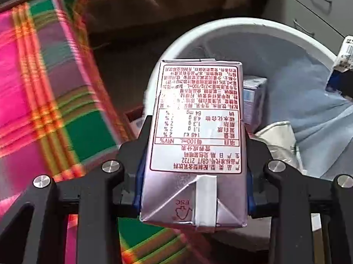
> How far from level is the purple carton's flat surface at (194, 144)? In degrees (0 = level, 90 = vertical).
11°.
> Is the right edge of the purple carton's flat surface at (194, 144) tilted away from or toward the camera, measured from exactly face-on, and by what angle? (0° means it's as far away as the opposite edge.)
Toward by 2°.
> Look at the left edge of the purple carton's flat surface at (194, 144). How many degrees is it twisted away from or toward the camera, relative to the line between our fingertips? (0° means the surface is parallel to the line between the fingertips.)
Away by 3°.
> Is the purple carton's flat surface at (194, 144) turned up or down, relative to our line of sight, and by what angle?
Up by 15°.
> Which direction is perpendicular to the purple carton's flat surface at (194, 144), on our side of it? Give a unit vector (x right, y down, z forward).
[-0.10, -0.31, -0.95]
